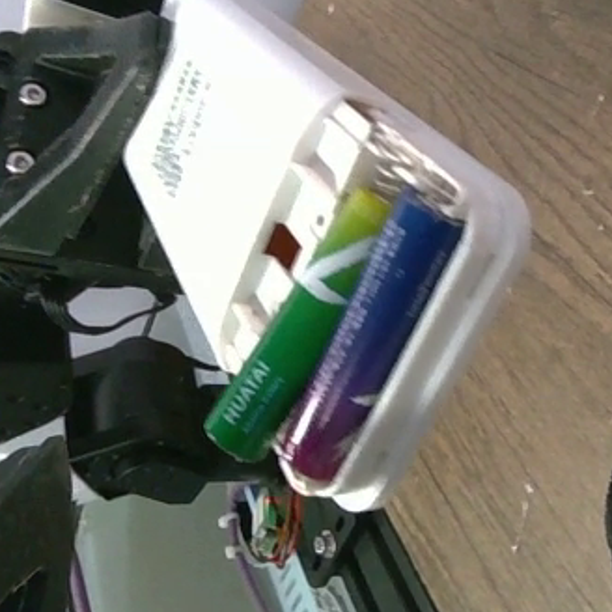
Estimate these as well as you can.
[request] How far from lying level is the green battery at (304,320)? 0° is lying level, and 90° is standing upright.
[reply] 13°
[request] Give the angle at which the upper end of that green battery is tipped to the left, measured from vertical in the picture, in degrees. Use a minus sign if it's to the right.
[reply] -30
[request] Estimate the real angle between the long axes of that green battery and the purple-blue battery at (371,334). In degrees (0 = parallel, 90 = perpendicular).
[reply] 11°
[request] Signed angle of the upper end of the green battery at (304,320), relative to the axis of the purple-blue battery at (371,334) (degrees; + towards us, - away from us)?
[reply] -9
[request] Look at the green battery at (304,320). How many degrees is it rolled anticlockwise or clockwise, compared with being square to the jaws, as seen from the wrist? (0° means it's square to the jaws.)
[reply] 31° clockwise
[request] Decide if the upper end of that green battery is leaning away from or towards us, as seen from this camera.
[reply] towards us
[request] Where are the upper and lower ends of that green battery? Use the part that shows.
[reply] (377,193) and (227,453)
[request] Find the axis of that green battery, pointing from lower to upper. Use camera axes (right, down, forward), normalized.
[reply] x=0.49, y=-0.84, z=-0.24
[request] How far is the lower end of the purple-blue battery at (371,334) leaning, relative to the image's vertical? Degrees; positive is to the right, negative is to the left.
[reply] -27
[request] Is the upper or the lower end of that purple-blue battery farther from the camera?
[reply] the lower end
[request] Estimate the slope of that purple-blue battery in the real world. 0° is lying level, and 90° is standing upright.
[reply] 3°
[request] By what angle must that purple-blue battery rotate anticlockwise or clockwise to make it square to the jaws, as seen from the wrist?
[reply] turn it 24° anticlockwise
